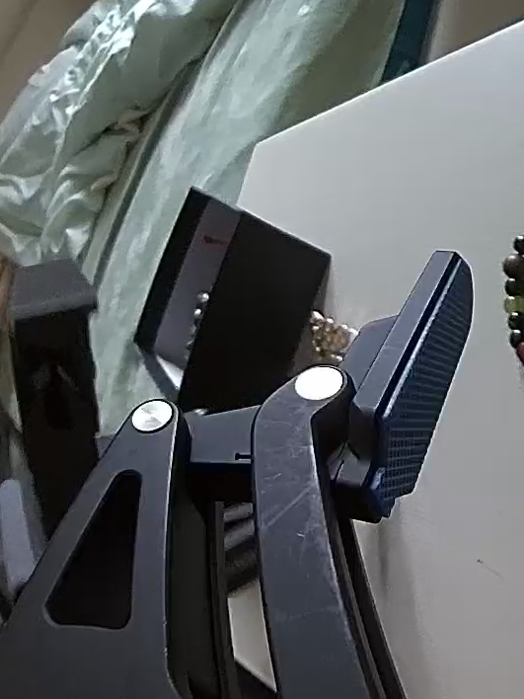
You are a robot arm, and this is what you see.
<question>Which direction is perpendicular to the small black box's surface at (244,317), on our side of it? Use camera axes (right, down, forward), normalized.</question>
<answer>(0.39, 0.30, -0.87)</answer>
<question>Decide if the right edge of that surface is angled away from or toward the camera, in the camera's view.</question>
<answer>away</answer>
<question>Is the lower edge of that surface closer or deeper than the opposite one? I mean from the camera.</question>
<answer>deeper</answer>
